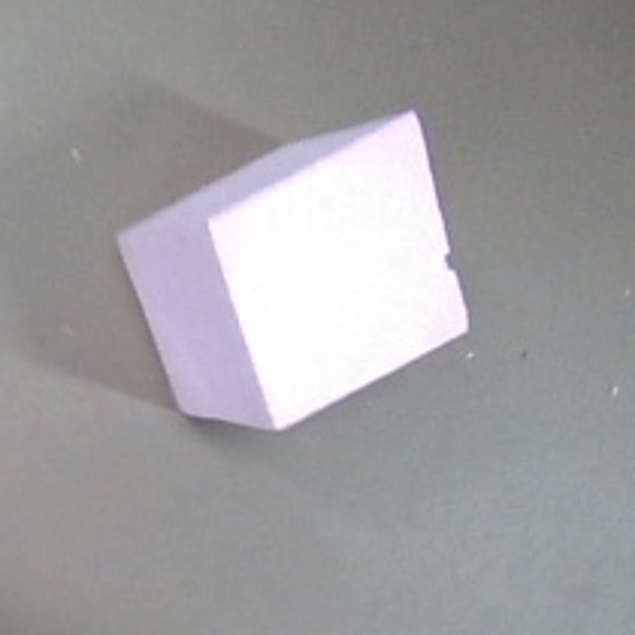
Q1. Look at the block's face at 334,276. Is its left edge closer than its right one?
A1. Yes

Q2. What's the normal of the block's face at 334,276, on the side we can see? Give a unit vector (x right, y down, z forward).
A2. [0.52, 0.08, -0.85]

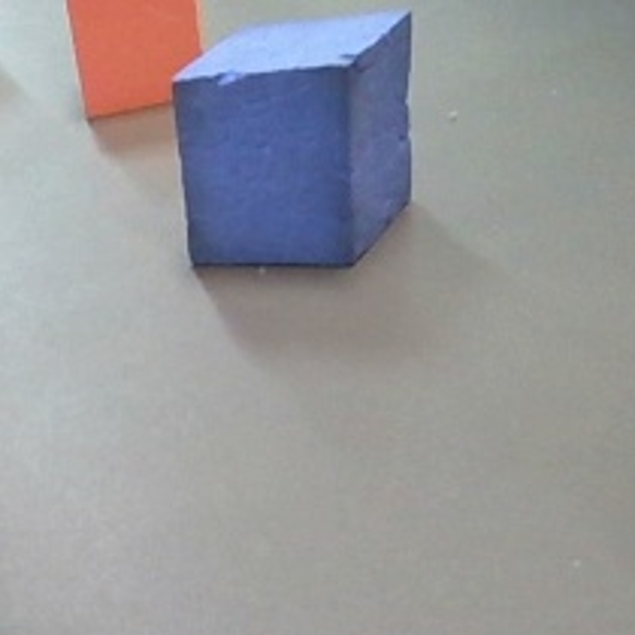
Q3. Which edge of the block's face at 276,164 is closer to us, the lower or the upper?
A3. The upper edge

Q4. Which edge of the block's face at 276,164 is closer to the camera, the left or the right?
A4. The right edge

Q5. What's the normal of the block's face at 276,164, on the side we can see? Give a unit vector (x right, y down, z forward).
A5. [-0.31, 0.47, -0.82]

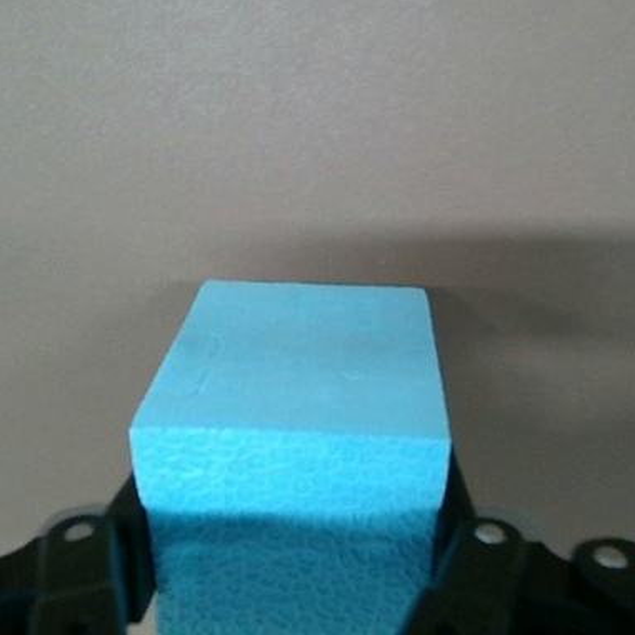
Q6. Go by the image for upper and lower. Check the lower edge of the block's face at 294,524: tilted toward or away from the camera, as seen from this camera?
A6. Away from the camera

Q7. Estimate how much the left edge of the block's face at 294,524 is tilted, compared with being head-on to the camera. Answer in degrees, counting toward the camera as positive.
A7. -6

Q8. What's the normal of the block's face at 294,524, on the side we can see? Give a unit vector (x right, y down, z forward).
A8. [-0.05, 0.42, -0.91]

